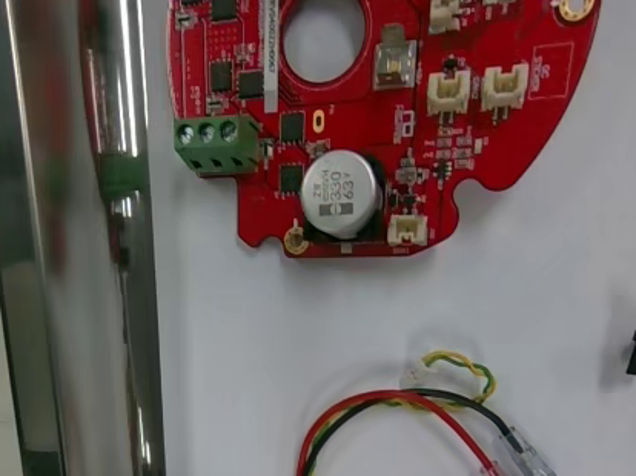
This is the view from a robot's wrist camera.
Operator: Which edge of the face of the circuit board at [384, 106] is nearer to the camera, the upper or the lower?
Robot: lower
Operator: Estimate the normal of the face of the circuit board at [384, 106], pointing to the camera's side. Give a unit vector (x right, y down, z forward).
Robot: [-0.20, -0.08, -0.98]
